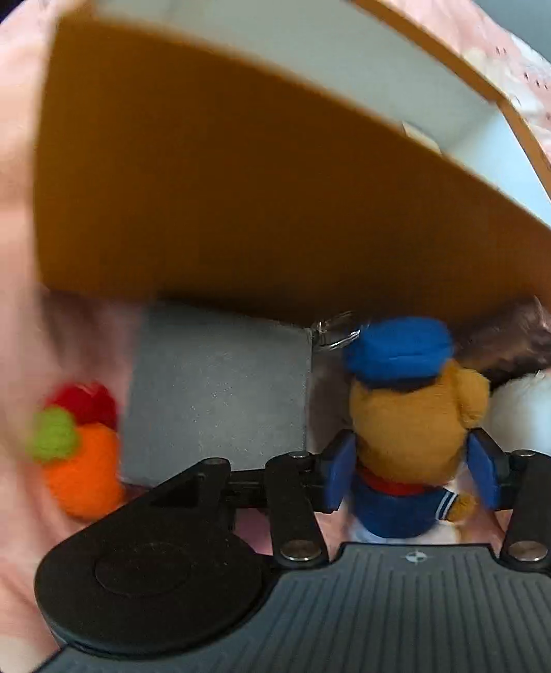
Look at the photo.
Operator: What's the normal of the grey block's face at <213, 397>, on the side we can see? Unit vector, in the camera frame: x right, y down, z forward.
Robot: [0.25, -0.39, -0.89]
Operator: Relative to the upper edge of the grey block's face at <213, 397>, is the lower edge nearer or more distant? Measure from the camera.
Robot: nearer
